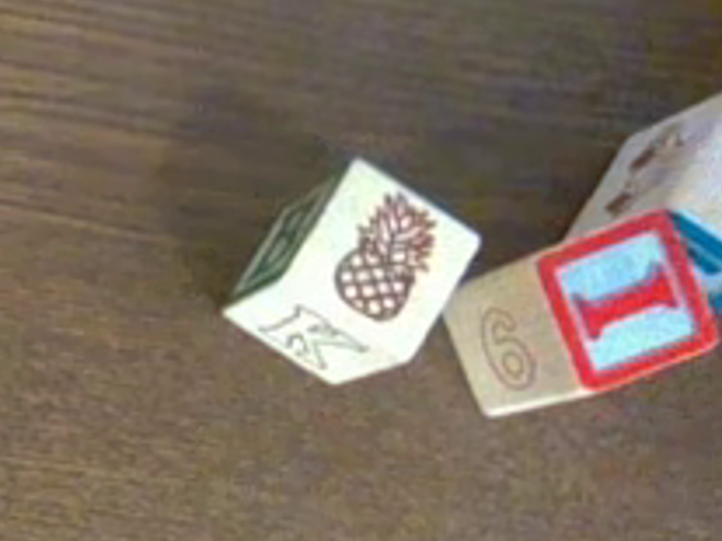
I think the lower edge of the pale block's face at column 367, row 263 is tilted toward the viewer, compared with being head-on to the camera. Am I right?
Yes.
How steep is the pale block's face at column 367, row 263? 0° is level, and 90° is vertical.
1 deg.
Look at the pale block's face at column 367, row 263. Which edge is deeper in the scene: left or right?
Right.
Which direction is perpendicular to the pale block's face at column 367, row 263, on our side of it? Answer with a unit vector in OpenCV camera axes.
x=0.48, y=-0.24, z=-0.84
